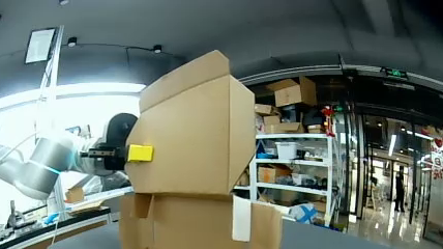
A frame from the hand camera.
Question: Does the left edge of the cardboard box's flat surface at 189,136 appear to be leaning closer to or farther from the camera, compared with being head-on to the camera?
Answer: farther from the camera

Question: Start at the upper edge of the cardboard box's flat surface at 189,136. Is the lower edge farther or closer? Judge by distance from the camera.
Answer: closer

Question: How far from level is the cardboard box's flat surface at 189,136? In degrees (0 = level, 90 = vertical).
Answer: 82 degrees

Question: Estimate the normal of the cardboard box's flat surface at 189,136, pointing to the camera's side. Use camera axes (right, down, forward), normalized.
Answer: x=-0.64, y=-0.26, z=-0.72

